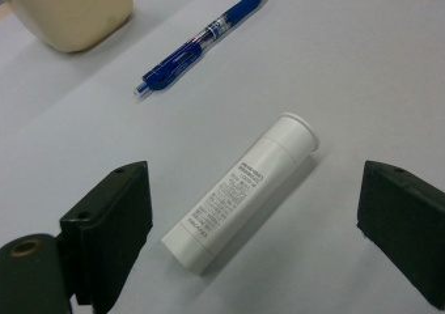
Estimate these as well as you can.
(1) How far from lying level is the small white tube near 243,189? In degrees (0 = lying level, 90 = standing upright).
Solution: 3°.
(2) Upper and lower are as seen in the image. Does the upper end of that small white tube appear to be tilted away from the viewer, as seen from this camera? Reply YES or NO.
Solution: YES
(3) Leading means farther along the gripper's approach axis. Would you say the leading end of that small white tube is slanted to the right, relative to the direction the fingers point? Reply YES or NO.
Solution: YES
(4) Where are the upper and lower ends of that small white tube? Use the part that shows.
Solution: 306,122 and 178,259
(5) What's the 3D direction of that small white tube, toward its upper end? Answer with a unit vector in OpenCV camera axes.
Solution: x=0.69, y=-0.69, z=0.23
